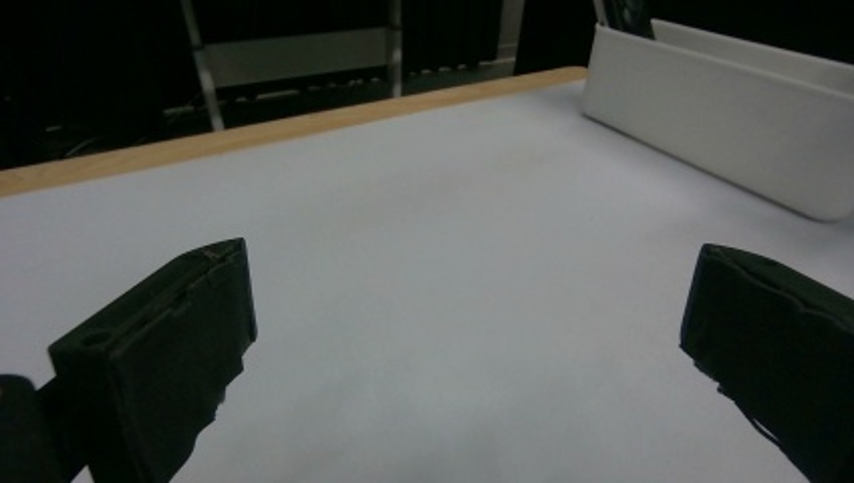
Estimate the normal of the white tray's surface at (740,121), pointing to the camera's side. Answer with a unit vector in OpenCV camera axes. (-0.84, 0.35, -0.42)
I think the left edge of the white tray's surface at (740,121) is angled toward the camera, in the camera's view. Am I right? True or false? false
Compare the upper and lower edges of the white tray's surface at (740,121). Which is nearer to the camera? the upper edge
